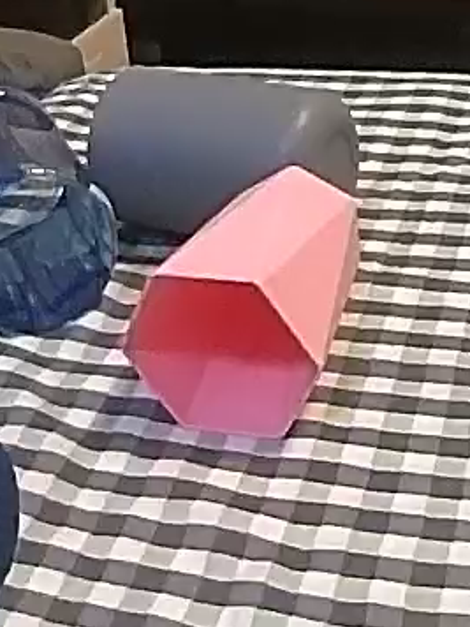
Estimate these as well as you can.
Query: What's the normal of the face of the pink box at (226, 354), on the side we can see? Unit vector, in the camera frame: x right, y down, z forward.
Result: x=-0.33, y=0.50, z=-0.80
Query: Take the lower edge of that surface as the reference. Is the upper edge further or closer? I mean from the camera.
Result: closer
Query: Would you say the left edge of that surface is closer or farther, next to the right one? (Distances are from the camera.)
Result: farther
